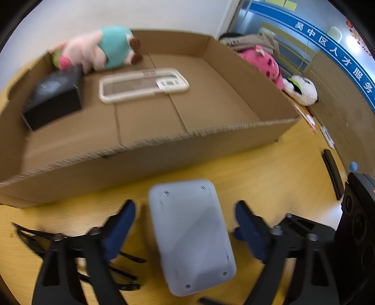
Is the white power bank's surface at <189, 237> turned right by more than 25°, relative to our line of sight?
no
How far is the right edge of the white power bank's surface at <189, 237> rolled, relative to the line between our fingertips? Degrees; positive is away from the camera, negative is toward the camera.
11
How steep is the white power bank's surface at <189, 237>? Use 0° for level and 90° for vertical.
3°
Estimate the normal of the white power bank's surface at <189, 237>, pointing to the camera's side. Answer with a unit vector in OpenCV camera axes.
x=0.22, y=-0.53, z=-0.82
